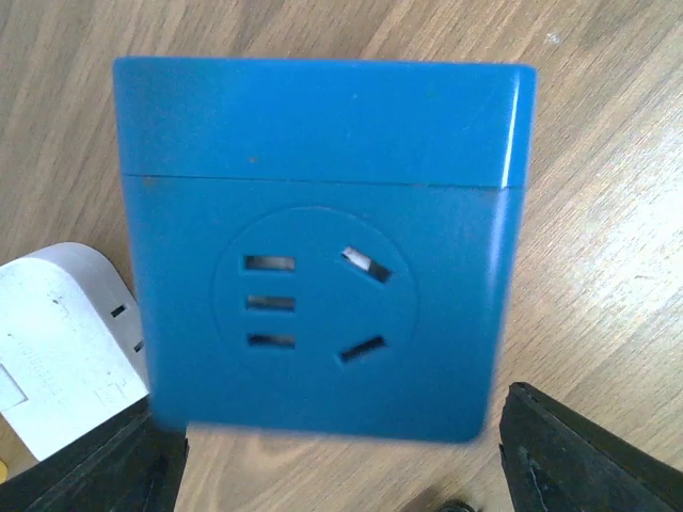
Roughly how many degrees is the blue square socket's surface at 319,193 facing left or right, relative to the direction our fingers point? left by 4°
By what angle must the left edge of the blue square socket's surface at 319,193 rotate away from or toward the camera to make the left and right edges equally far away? turn it toward the camera by 7°
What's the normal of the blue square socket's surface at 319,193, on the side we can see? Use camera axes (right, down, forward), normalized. [-0.07, 0.28, -0.96]
